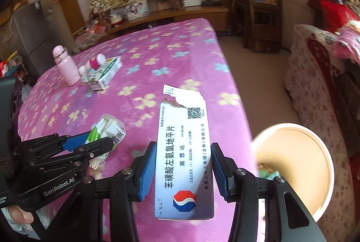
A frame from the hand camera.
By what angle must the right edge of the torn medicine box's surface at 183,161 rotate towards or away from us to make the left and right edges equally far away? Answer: Turn it away from us by 4°.
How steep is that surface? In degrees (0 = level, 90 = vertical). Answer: 8°.
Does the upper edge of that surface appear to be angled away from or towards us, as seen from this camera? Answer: Away from us.
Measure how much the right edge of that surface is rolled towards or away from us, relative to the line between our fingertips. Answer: Towards us by 4°.
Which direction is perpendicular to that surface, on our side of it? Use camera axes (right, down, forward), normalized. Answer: (-0.08, -0.48, -0.87)
